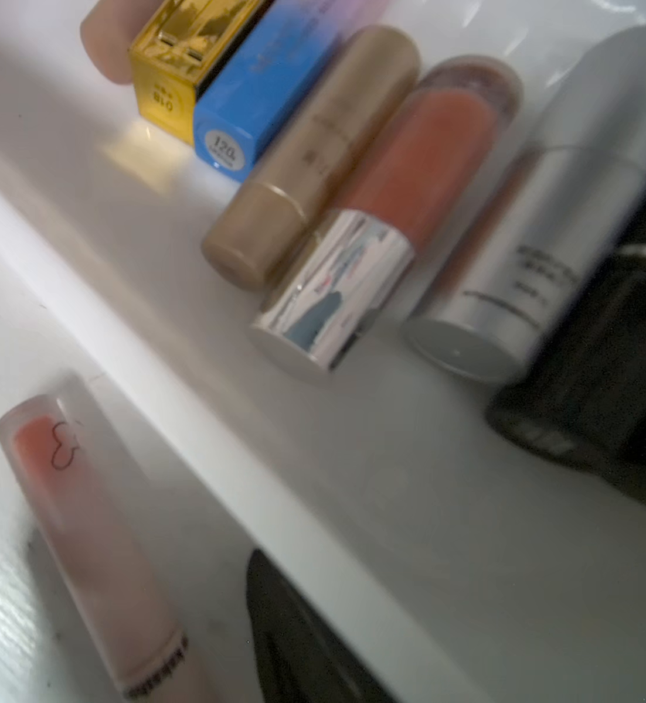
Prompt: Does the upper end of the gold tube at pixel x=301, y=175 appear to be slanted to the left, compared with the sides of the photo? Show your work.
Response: Ends: upper x=403, y=33; lower x=226, y=279
Result: No.

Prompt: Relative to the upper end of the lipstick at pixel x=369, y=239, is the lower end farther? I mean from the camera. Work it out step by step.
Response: Ends: lower x=281, y=366; upper x=494, y=59
Axis, upper to lower (right, down, forward): (-0.53, 0.80, -0.29)
Result: No.

